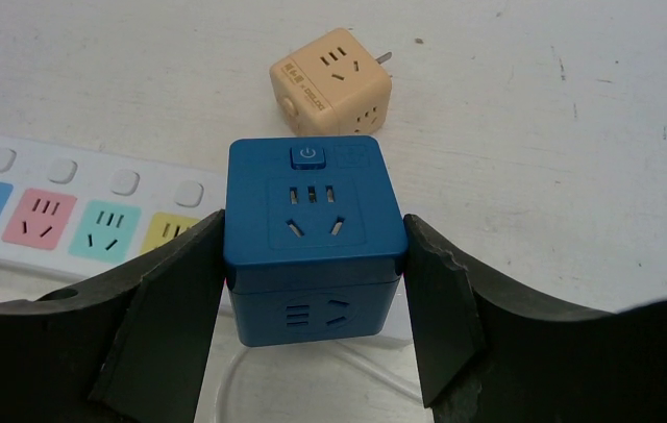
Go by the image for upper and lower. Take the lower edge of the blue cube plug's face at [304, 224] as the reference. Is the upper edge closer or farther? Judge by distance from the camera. farther
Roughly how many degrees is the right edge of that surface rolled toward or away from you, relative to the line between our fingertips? 4° away
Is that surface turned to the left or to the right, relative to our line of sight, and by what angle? 1° right
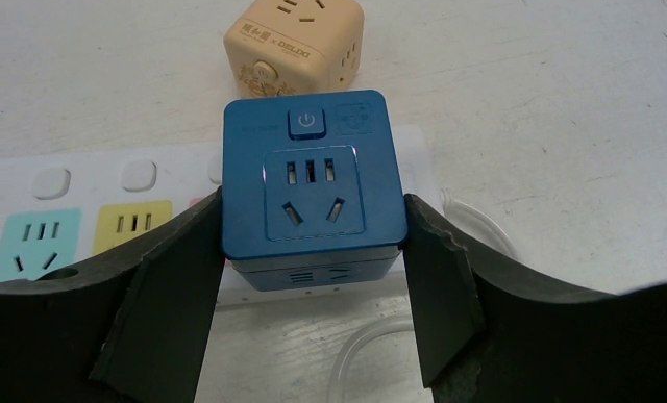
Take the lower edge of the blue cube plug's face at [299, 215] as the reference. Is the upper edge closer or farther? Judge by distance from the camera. farther
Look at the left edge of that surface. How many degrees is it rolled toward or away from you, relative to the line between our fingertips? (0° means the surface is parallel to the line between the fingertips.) 2° toward
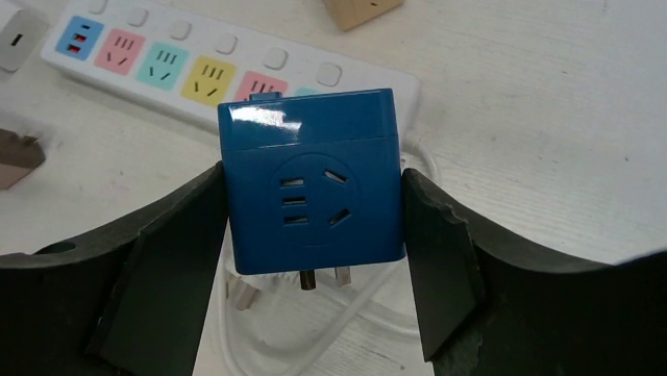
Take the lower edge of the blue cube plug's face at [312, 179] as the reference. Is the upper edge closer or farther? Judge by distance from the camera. closer
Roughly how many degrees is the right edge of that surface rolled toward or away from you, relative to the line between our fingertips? 1° away
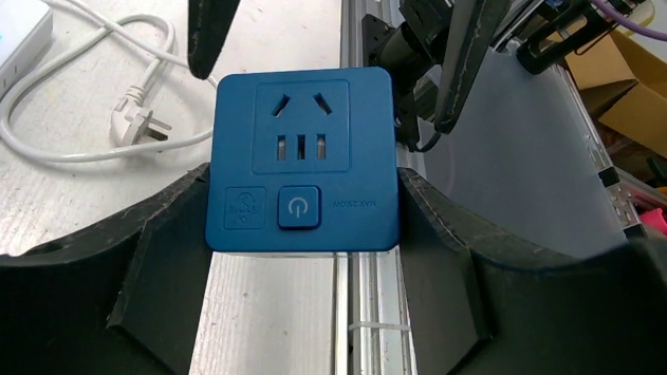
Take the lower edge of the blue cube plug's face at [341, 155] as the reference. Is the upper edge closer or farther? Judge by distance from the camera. farther
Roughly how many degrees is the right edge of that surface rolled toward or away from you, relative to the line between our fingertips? 6° toward
